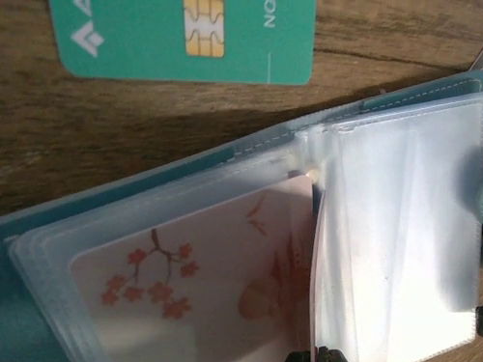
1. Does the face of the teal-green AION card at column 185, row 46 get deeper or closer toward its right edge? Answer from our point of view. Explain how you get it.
Normal (right, down, forward): x=0.43, y=0.26, z=-0.87
Result: deeper
